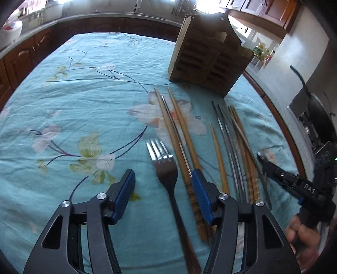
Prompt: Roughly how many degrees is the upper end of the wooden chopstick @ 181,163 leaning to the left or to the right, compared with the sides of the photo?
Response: to the left by 18°

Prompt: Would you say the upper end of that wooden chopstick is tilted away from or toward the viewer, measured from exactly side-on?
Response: away from the viewer

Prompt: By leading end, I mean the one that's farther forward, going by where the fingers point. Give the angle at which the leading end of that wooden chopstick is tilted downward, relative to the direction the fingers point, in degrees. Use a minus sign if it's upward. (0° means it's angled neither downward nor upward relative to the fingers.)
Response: -44

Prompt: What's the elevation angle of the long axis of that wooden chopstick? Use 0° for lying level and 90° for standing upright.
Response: 1°

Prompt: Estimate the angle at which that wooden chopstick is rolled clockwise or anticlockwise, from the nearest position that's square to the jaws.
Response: anticlockwise by 20°

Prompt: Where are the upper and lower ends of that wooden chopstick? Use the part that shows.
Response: 155,86 and 205,240

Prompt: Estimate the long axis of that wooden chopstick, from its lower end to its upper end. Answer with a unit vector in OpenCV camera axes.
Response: (-0.27, -0.83, 0.49)

